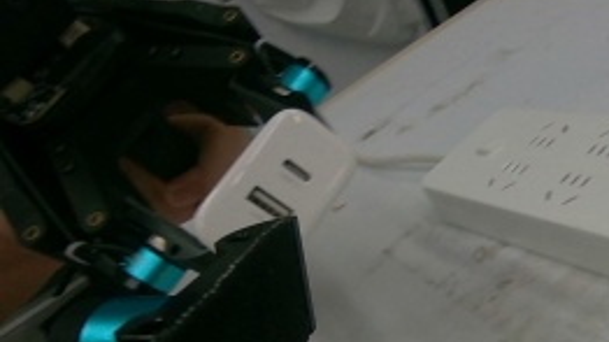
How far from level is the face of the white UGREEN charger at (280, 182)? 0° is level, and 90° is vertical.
64°
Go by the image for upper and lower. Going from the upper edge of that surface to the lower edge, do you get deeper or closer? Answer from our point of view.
Closer
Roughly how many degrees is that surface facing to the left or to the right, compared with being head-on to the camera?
Right by 2°
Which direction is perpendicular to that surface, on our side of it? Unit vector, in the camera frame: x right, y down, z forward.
[0.08, -0.19, -0.98]
